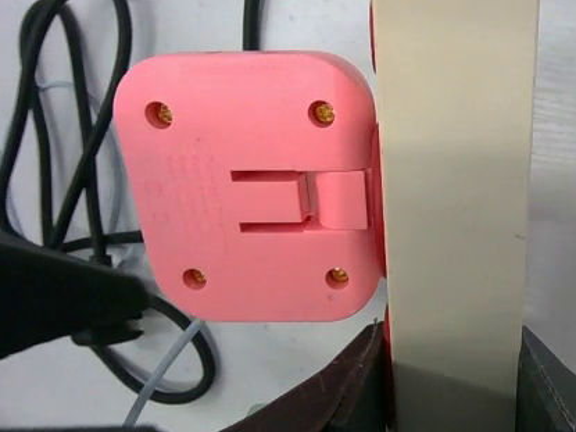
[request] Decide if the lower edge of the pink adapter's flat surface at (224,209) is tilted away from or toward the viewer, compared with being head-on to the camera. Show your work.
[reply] Normal (right, down, forward): x=-0.28, y=0.34, z=-0.90
Result: away
